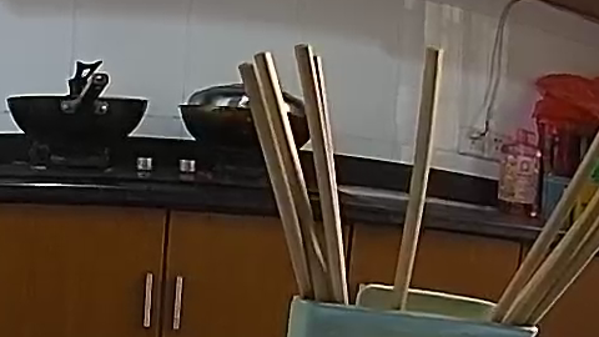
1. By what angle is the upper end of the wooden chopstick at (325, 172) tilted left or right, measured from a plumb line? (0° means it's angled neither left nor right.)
12 degrees left
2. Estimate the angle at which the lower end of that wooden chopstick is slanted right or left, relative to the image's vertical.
7 degrees right
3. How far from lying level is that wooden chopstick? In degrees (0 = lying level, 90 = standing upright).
66 degrees
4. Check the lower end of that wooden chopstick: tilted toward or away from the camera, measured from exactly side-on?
away
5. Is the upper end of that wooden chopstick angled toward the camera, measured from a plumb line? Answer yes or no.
yes
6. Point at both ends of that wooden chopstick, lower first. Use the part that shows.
(339, 303) and (307, 43)
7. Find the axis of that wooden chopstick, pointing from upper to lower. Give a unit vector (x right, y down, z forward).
[0.11, 0.93, 0.35]
